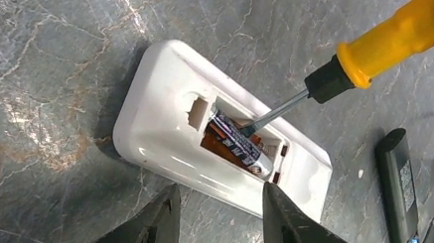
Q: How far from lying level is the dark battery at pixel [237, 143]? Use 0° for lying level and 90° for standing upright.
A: 9 deg
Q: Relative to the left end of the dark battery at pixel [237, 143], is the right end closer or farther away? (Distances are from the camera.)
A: farther away
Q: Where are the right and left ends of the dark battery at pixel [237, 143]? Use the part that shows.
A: [269, 174] and [206, 112]
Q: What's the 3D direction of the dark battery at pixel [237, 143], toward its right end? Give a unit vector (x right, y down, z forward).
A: (0.65, 0.65, 0.40)
